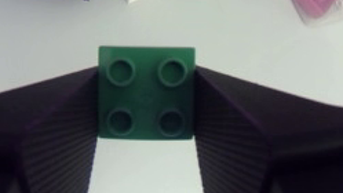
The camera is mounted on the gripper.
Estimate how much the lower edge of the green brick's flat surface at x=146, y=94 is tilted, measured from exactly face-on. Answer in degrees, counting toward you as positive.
-14
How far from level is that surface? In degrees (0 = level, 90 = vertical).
18 degrees
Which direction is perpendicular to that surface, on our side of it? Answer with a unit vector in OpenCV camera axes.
(0.04, 0.25, -0.97)
